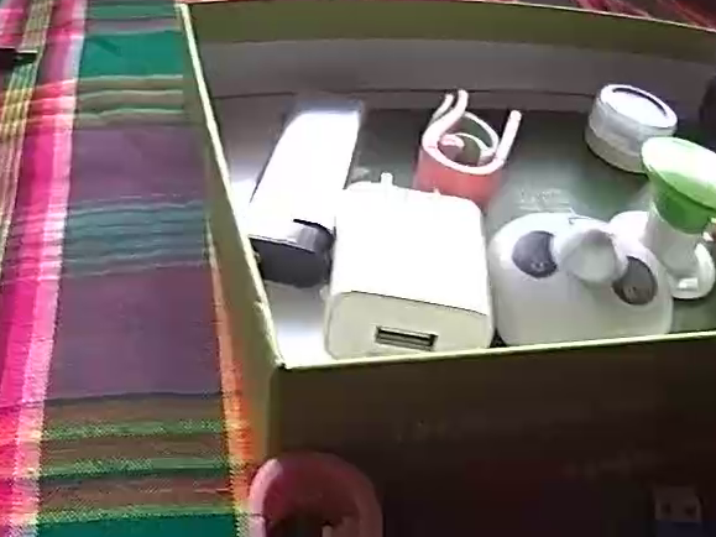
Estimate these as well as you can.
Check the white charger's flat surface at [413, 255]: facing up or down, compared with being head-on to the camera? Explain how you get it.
Normal (right, down, forward): x=0.10, y=-0.76, z=-0.64
Result: up

